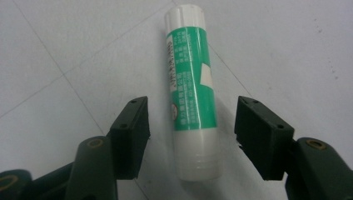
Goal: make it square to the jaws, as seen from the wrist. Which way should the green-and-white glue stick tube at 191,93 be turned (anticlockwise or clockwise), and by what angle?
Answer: turn it clockwise by 5 degrees
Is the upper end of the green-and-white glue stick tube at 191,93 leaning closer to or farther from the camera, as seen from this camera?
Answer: farther
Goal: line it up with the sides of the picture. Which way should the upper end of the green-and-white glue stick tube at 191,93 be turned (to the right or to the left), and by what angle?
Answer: turn it right by 5 degrees
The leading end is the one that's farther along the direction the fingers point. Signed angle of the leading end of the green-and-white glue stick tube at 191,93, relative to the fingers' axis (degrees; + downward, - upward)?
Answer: -66
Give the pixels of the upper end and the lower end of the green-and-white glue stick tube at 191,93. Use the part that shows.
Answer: 184,4 and 199,180
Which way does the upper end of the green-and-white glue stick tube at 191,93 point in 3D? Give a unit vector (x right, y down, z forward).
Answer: (-0.08, -0.99, 0.11)
